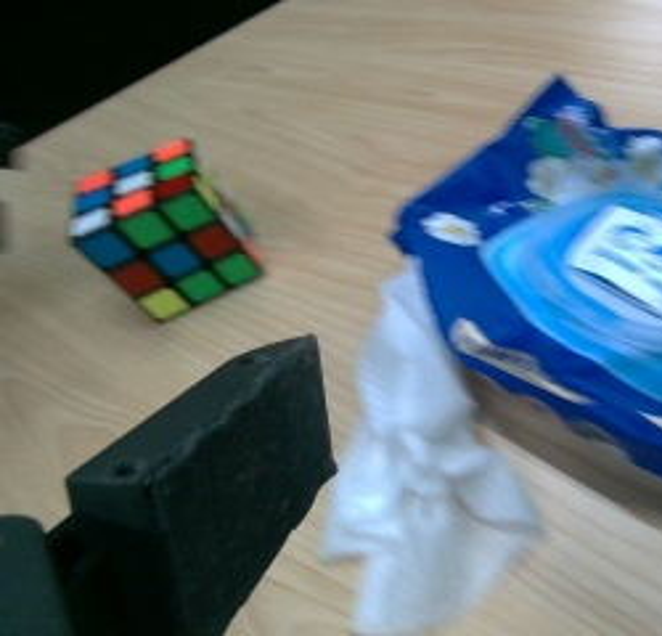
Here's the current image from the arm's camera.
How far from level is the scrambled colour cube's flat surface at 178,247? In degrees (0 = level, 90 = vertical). 87°
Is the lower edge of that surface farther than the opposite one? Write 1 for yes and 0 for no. 1
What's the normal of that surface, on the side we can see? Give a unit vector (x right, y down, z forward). [0.22, 0.57, -0.79]
